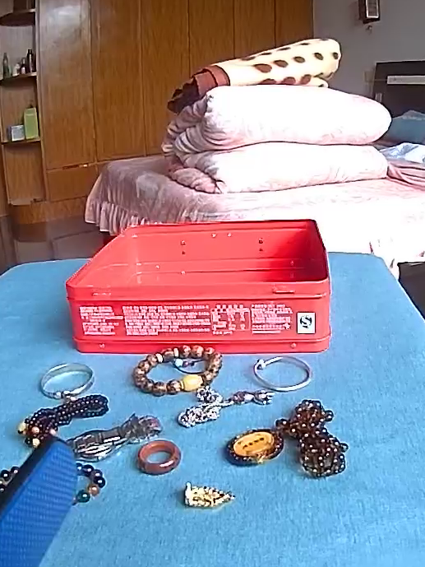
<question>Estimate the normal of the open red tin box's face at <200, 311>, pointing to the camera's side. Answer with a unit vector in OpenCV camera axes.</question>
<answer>(-0.14, 0.33, -0.93)</answer>
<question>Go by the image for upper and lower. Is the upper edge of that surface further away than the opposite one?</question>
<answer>No.</answer>
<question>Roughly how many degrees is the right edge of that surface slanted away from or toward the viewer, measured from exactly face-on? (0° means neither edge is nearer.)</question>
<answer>Toward the viewer by 10 degrees.</answer>
